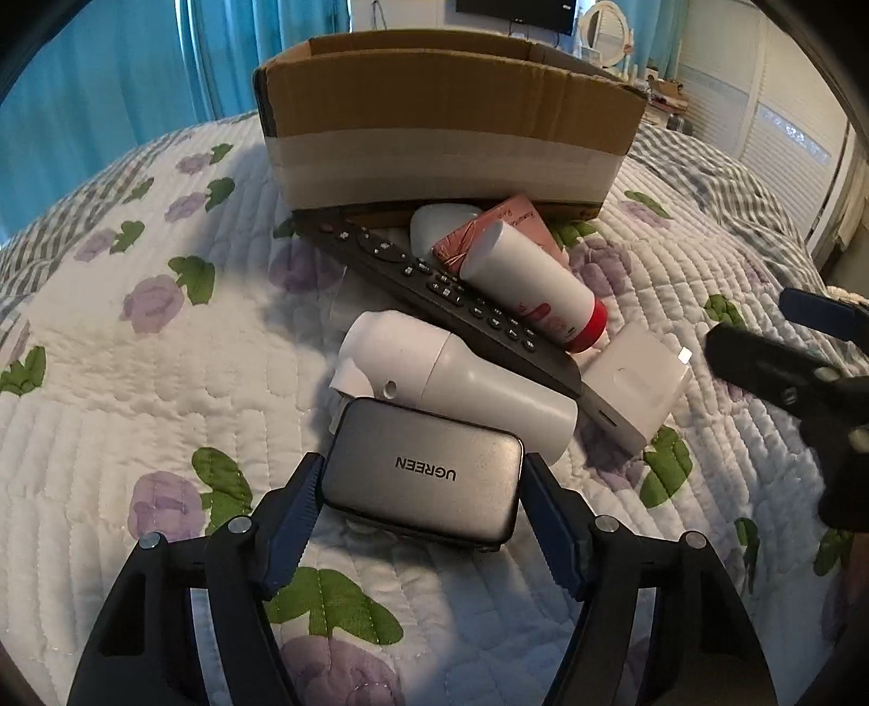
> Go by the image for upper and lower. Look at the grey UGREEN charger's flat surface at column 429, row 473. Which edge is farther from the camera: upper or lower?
The upper edge.
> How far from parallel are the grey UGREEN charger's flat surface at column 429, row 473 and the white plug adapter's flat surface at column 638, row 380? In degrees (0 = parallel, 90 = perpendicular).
16°.
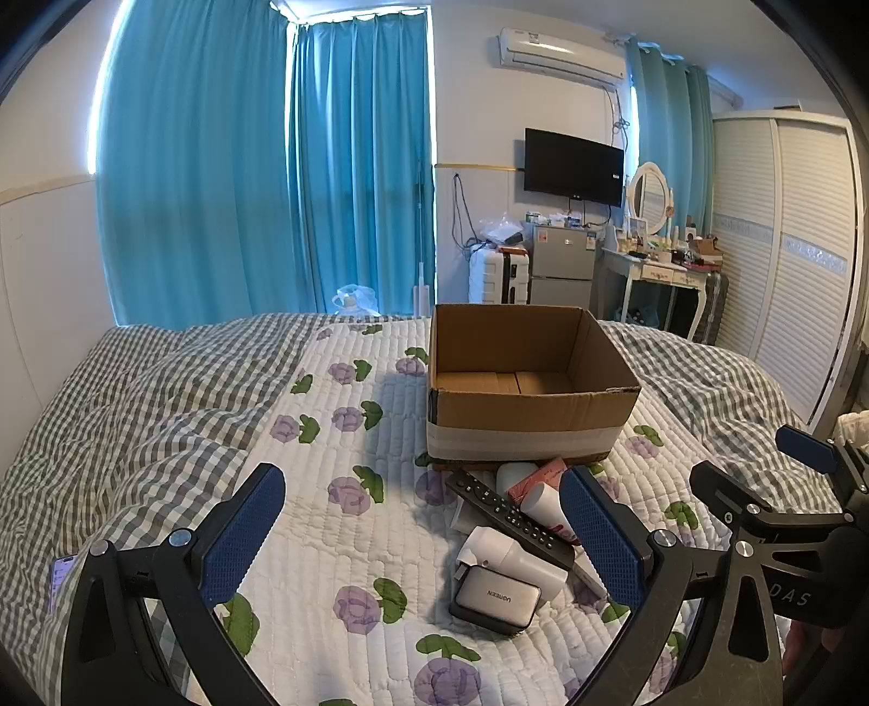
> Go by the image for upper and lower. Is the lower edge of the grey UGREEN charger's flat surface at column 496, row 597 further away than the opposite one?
No.
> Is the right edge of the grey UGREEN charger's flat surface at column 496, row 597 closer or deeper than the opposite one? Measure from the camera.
Deeper.
